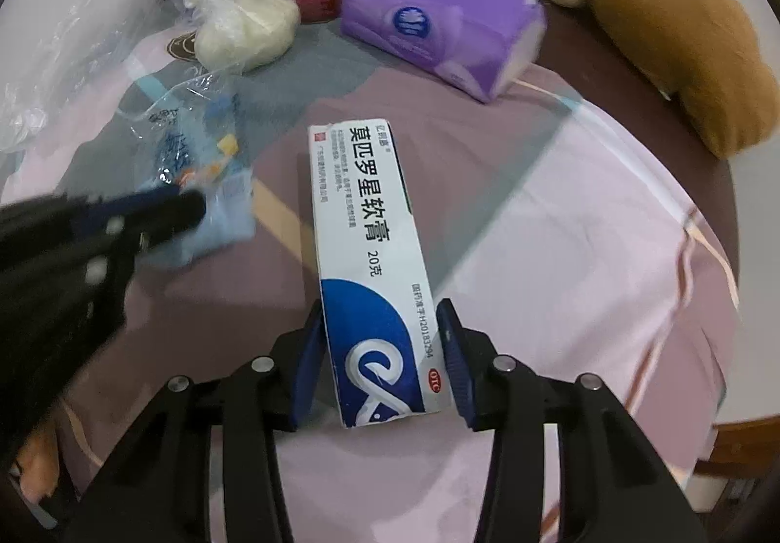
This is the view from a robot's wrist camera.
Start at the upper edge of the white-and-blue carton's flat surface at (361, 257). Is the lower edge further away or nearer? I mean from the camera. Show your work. Normal (right, down, forward): x=-0.01, y=-0.26, z=-0.97
Result: Nearer.
